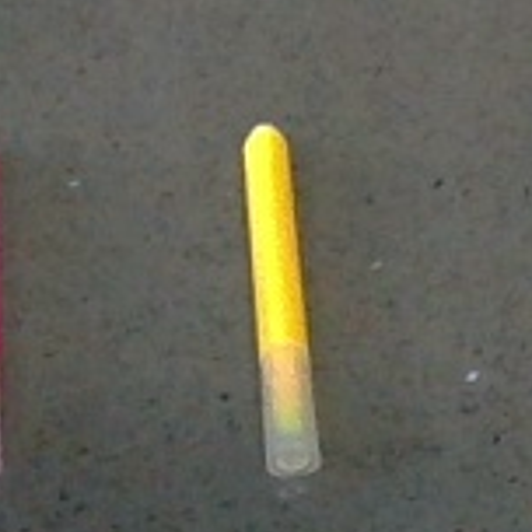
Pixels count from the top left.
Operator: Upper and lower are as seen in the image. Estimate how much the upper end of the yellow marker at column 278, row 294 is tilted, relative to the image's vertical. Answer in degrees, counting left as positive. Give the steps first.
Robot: Ends: upper column 262, row 127; lower column 296, row 475
Result: 6
